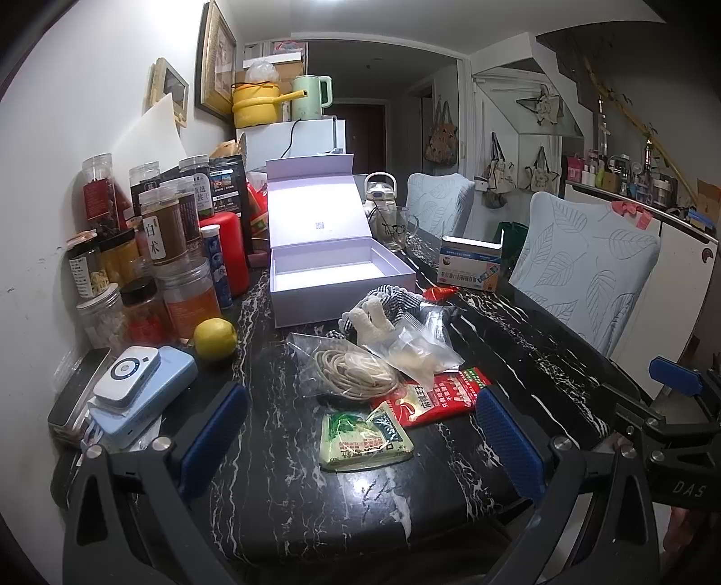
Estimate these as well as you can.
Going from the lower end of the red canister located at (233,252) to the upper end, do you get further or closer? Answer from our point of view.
Closer.
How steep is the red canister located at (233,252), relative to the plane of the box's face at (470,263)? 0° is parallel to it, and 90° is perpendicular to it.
1°.
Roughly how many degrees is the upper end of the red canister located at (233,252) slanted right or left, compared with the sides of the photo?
8° left.
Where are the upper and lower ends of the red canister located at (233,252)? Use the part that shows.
(228,210) and (240,294)
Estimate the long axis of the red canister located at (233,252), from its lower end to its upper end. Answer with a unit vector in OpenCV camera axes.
[-0.02, -0.92, -0.38]
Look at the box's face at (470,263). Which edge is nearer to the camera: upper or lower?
The upper edge.
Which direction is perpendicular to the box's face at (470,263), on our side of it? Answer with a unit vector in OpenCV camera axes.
[-0.40, 0.37, -0.84]
